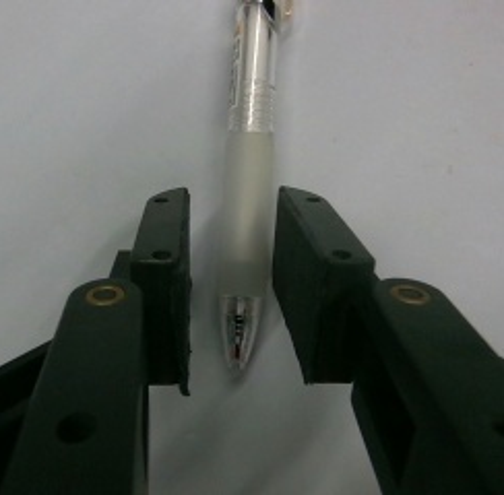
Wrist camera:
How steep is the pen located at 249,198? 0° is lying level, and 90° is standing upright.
1°
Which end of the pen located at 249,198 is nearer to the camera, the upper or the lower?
The lower end
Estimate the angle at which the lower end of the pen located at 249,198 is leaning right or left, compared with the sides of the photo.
3° left
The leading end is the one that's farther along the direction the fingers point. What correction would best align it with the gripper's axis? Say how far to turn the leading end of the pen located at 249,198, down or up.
Turn it 62° down
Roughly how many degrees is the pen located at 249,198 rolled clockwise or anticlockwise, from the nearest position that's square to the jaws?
5° clockwise
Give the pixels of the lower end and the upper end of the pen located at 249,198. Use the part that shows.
238,378 and 261,0
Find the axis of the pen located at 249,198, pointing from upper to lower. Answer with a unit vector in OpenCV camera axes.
(-0.06, 0.98, -0.20)
